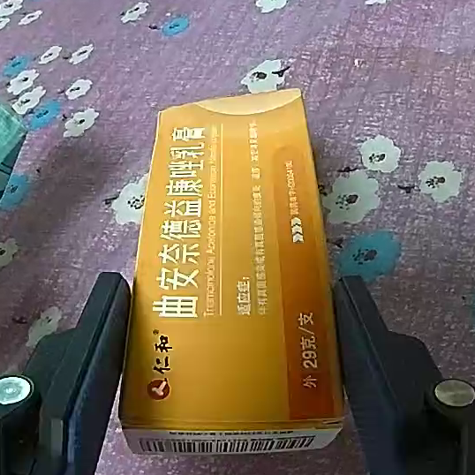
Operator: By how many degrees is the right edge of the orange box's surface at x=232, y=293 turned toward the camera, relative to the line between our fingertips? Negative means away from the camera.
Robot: 4
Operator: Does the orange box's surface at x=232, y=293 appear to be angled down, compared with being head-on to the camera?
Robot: no
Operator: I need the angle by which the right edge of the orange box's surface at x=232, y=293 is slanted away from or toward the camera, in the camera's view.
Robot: toward the camera by 5 deg
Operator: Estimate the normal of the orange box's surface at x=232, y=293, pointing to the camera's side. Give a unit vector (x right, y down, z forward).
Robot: [-0.06, -0.65, -0.75]
